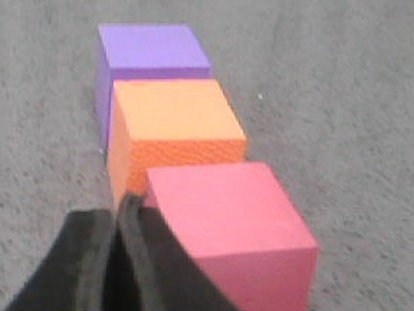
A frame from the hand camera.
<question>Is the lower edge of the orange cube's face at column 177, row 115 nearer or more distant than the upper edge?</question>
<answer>nearer</answer>
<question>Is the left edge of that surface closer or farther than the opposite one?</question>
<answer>closer</answer>
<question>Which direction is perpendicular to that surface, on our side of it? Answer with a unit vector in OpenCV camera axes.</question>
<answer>[0.12, -0.82, -0.55]</answer>
